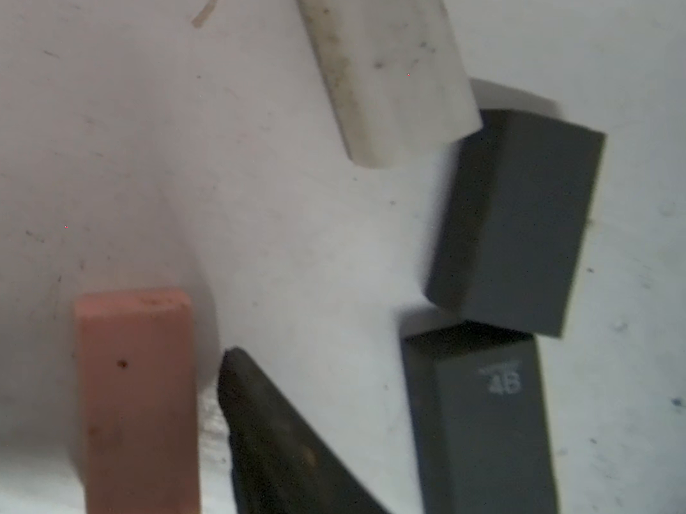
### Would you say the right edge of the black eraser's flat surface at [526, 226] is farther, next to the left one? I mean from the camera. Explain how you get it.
Normal (right, down, forward): x=0.53, y=0.28, z=-0.80
Result: Yes

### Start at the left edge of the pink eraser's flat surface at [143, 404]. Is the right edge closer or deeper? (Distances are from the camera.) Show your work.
Normal (right, down, forward): x=0.55, y=0.27, z=-0.79
Result: Deeper

